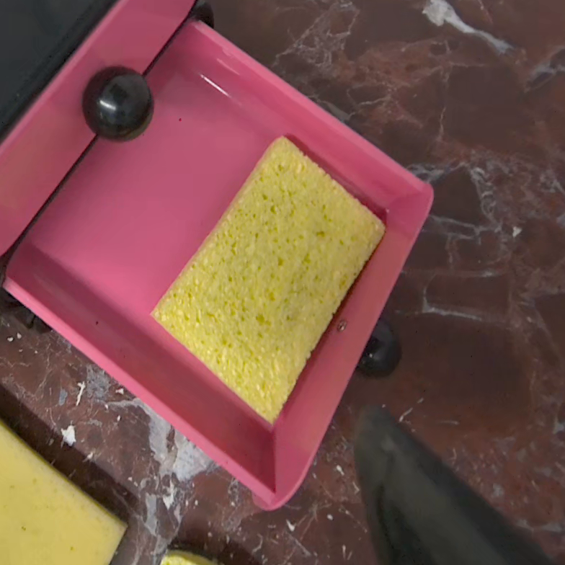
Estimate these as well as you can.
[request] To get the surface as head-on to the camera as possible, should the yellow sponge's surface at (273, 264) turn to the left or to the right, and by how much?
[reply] Turn it 22° left
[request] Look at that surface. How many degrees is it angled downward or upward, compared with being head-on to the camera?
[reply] 4° up
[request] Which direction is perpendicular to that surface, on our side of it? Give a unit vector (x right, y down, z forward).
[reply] x=0.39, y=-0.04, z=-0.92
